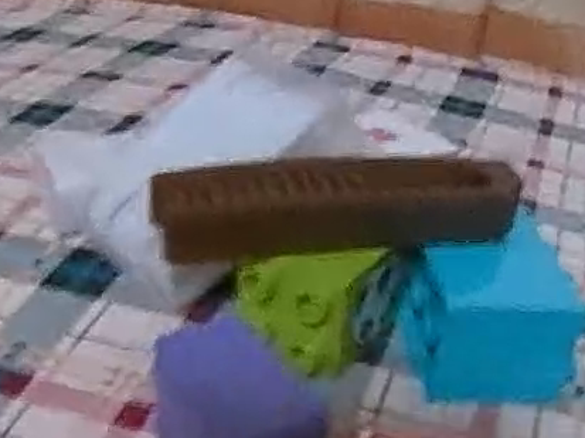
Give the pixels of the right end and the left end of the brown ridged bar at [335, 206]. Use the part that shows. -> [520, 200] and [151, 221]
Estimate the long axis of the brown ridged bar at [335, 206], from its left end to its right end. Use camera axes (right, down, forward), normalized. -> [0.96, -0.06, 0.26]
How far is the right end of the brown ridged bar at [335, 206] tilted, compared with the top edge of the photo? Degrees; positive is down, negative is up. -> -3
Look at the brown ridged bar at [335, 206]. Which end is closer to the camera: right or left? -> Left
